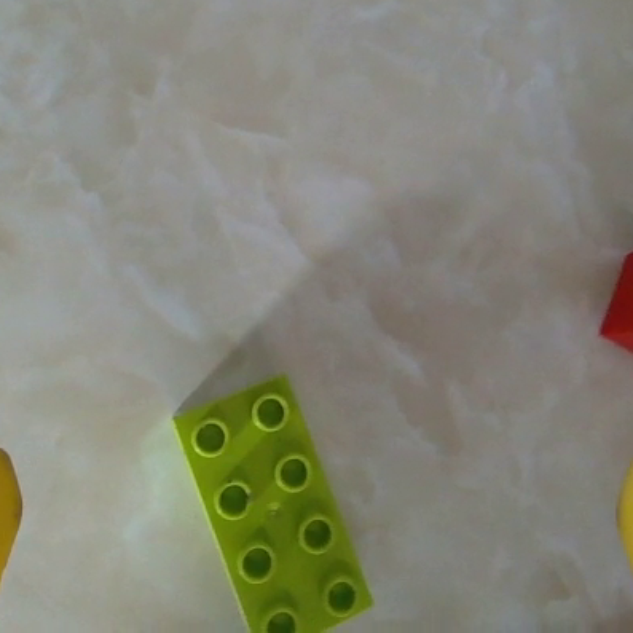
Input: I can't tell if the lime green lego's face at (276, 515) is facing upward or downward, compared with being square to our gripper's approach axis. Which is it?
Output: up
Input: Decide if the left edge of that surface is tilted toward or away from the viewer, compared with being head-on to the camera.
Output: toward
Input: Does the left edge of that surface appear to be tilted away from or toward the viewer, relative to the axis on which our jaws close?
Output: toward
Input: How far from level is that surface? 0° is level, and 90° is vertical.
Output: 4°
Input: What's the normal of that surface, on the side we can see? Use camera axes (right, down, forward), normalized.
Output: (0.20, -0.15, -0.97)
